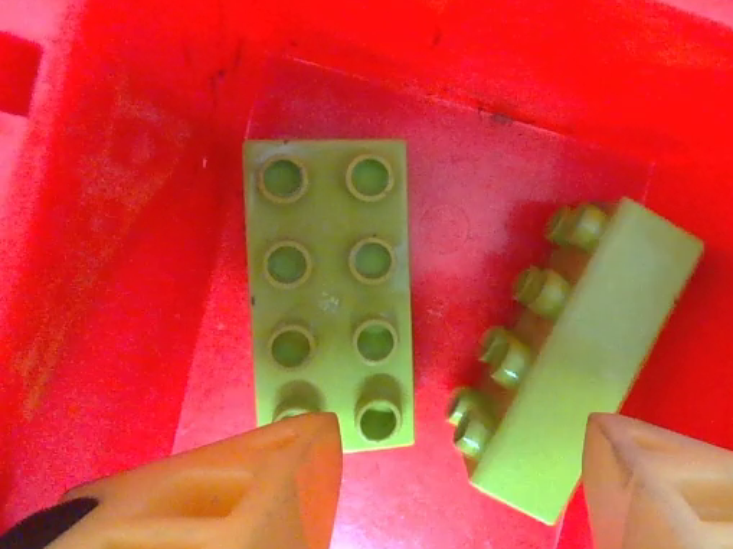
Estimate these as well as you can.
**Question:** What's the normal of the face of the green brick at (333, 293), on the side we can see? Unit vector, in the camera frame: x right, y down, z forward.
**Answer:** [0.02, 0.14, -0.99]

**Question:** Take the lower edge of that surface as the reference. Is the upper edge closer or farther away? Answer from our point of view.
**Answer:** closer

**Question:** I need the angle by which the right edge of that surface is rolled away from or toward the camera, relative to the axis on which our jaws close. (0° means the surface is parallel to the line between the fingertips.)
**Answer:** 11° away from the camera

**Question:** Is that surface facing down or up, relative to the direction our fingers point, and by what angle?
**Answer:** 22° up

